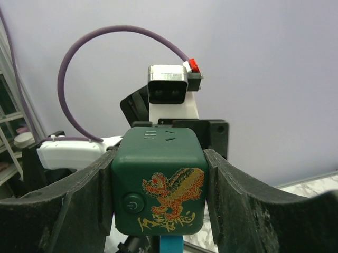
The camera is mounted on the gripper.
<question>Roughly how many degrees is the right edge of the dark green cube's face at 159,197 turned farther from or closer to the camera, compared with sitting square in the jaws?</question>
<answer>farther by 1 degree</answer>
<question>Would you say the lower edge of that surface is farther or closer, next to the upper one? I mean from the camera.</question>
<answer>farther</answer>
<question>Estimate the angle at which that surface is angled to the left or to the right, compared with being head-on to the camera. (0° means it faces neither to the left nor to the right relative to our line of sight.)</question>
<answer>left by 2 degrees</answer>
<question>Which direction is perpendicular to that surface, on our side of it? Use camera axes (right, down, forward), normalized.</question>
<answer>x=0.01, y=0.25, z=-0.97</answer>
